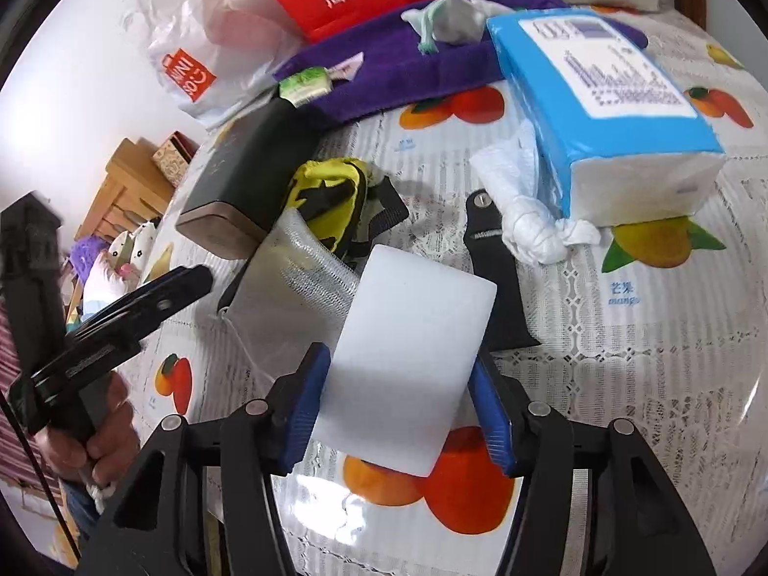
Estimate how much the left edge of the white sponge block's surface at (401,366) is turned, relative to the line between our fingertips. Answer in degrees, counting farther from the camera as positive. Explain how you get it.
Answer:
Normal (right, down, forward): (-0.12, -0.21, -0.97)
Line between the fingertips: (1.00, 0.00, -0.04)
Result: 4
